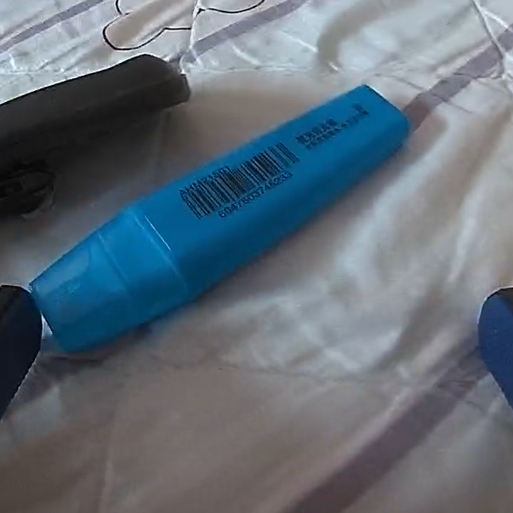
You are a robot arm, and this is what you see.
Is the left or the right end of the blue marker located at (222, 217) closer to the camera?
The left end

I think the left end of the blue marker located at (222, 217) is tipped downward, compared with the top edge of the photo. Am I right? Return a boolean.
True

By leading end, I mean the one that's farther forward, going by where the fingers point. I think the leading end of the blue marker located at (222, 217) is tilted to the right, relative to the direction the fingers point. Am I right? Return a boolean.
True

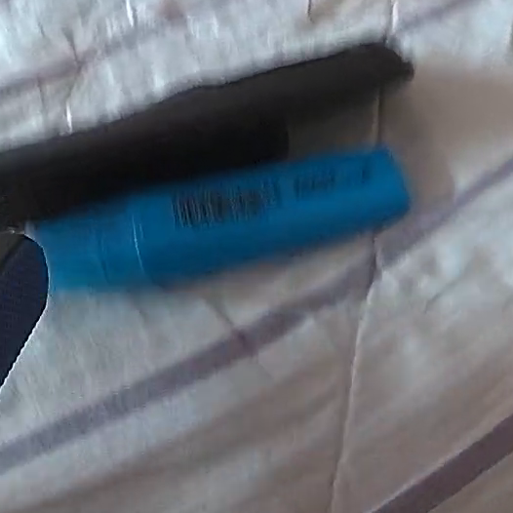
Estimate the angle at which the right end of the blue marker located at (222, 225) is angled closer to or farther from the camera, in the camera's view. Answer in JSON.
{"direction": "none", "degrees": 0}

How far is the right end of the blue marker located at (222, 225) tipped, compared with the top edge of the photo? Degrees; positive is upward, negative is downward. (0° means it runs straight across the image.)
14

